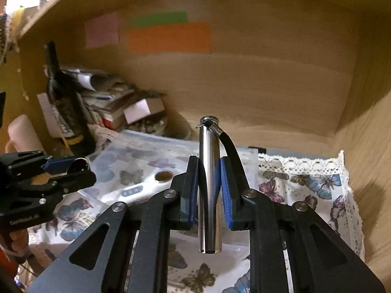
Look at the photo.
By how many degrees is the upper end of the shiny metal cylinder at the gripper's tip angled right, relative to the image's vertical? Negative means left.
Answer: 0
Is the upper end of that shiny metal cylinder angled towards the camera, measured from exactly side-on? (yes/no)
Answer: No
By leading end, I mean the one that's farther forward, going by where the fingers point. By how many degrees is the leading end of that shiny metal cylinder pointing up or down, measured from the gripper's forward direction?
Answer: 43 deg up
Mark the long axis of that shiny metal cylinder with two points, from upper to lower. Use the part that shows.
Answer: (208,115) and (209,253)
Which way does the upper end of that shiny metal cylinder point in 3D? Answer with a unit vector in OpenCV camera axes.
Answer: x=0.03, y=-0.92, z=0.40
